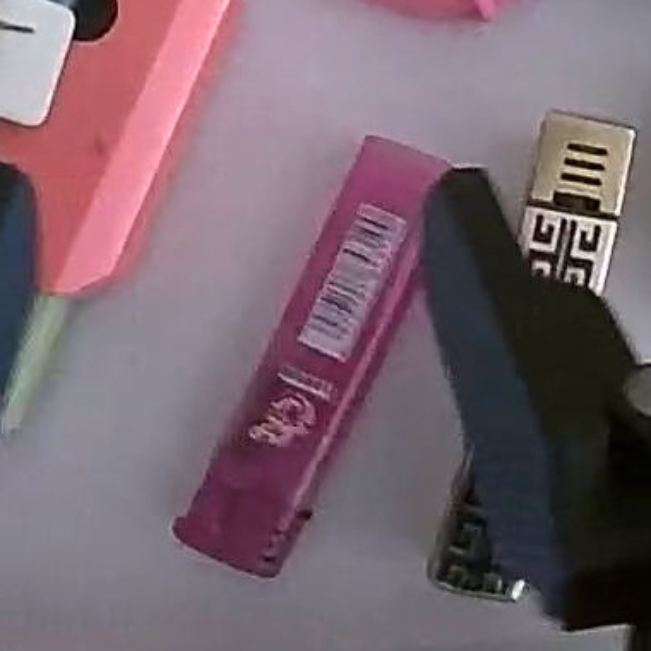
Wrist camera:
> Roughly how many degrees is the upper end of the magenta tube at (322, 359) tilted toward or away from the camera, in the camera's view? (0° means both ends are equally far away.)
3 degrees toward
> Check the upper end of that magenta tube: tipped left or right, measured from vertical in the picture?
right
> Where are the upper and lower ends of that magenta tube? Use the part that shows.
(411, 145) and (225, 567)
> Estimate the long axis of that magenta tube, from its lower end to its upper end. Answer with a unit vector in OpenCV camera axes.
[0.38, -0.92, -0.02]
